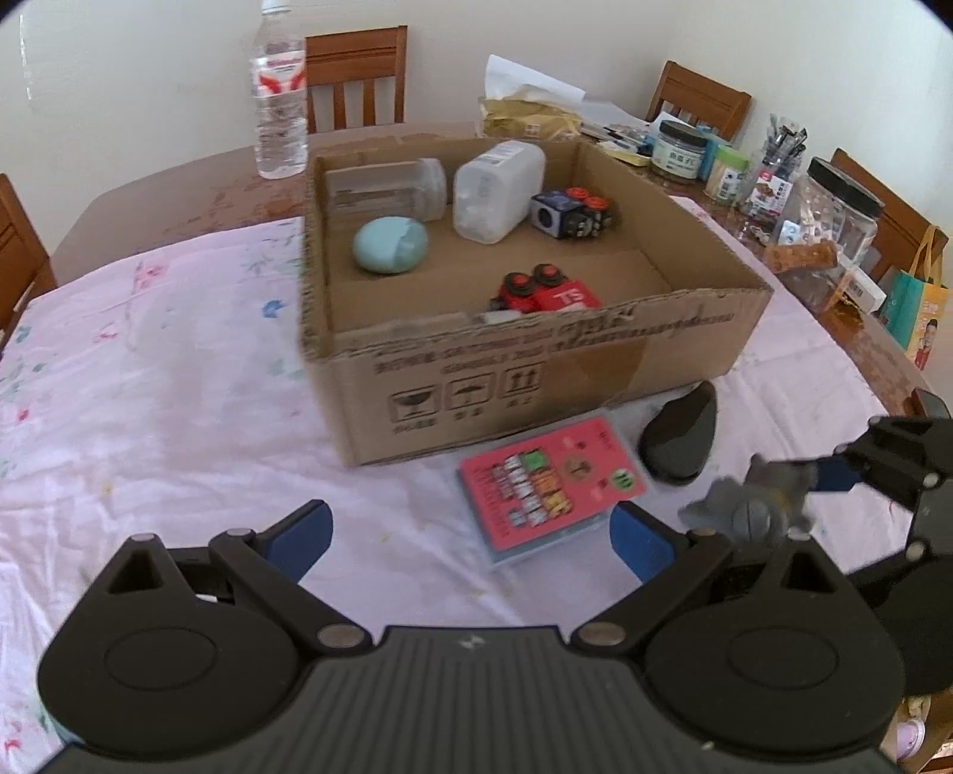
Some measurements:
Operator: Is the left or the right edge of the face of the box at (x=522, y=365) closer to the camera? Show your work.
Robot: Normal (right, down, forward): [0.32, 0.72, -0.61]
Result: Left
